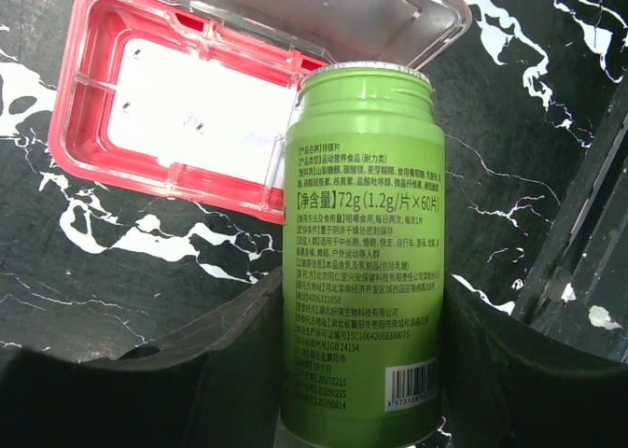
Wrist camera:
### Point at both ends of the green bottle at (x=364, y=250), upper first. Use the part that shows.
(x=368, y=61) and (x=359, y=447)

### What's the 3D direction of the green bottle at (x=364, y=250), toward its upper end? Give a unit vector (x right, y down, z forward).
x=0.03, y=-1.00, z=0.04

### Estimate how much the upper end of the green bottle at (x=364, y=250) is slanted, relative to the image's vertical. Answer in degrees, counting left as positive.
-1

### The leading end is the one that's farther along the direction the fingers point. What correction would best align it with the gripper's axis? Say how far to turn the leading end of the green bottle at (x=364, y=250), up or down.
turn it 38 degrees down

